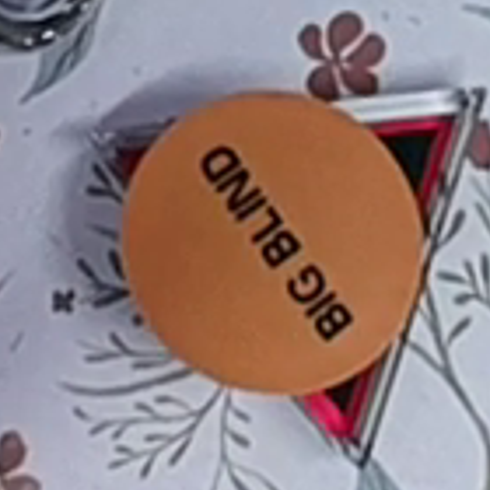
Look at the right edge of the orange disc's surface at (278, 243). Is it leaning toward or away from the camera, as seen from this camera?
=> Away from the camera.
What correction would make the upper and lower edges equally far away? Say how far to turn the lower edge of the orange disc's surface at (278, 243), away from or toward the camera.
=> Turn it away from the camera by 8°.
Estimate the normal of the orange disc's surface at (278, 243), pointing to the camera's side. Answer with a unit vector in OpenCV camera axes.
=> [0.15, -0.13, -0.98]
